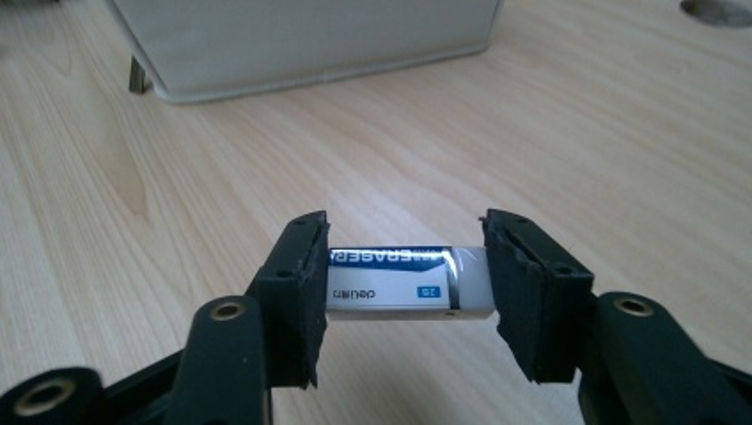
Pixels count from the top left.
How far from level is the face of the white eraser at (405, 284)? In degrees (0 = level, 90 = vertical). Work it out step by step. Normal (right, down, forward): [0.00, -0.50, -0.87]
Up: [-0.01, -0.60, -0.80]
Result: 7 deg
